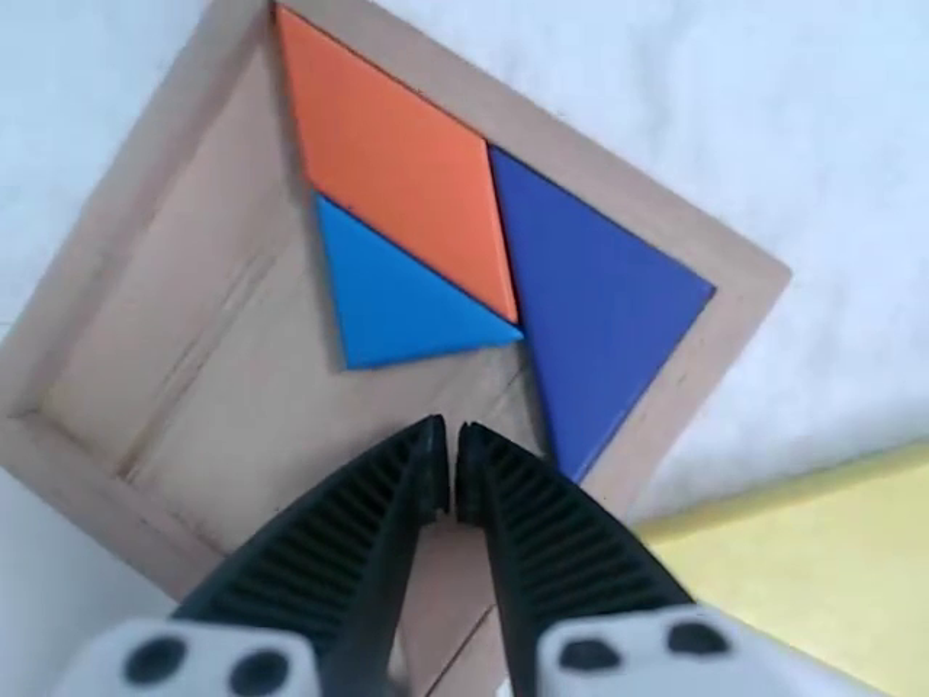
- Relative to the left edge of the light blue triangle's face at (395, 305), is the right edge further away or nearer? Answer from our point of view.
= Nearer.
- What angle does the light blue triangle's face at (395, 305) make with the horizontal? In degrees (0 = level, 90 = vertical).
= 1 degree.
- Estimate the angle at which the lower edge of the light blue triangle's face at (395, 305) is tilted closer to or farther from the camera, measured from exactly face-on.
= 0 degrees.
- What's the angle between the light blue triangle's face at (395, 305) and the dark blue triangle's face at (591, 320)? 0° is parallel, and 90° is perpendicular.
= 1 degree.
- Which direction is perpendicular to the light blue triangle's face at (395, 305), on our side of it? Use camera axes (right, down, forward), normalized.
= [-0.14, 0.06, -0.99]
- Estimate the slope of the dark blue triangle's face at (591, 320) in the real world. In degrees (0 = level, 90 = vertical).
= 1 degree.
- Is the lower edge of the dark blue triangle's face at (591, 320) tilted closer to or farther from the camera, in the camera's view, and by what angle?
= 0 degrees.
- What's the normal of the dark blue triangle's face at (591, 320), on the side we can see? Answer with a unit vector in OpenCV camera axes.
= [-0.12, 0.05, -0.99]
